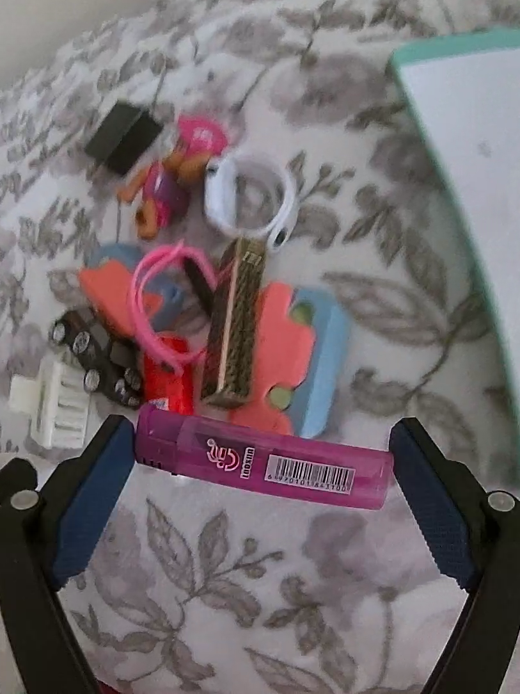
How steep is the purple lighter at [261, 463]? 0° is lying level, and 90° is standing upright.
19 degrees
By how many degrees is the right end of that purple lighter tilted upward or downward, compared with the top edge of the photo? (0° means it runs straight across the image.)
11 degrees downward
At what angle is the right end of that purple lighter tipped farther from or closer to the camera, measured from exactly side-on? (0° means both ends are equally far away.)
2 degrees closer to the camera
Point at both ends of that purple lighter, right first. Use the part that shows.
[390, 483] and [133, 432]
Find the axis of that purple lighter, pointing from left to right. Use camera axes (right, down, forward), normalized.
[0.98, 0.19, -0.08]
